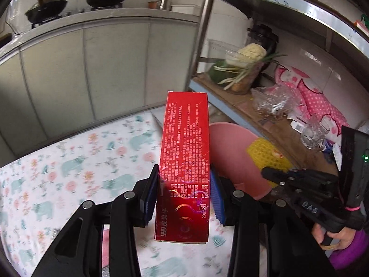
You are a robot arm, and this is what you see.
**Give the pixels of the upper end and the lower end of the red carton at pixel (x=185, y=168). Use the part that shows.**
(x=188, y=92) and (x=180, y=242)

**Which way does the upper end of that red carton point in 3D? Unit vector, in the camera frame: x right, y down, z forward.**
(0.05, -0.91, 0.40)

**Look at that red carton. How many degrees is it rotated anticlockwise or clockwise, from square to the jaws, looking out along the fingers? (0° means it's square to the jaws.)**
4° clockwise

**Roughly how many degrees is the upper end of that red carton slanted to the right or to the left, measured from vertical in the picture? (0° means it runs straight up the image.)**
3° right

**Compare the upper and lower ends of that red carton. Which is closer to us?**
lower

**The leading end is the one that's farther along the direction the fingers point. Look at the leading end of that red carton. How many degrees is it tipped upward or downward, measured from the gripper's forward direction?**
48° up

